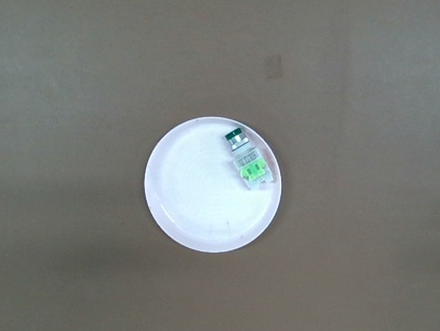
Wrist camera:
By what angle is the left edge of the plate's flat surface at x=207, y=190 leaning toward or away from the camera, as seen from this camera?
Away from the camera by 6 degrees.
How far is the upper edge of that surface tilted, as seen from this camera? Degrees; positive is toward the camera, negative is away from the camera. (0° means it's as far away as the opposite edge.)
8
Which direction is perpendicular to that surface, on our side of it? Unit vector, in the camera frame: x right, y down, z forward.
x=-0.07, y=0.08, z=-0.99
